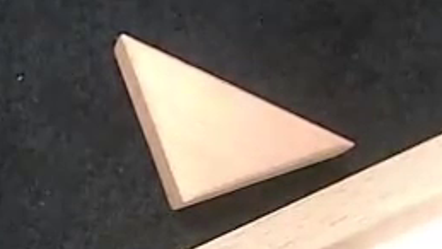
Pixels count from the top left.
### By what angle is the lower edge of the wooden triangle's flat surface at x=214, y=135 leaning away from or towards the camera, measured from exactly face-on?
20 deg towards

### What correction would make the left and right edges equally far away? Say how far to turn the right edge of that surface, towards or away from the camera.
Turn it 20 deg towards the camera

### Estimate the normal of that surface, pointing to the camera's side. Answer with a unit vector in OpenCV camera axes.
x=0.32, y=-0.33, z=-0.89

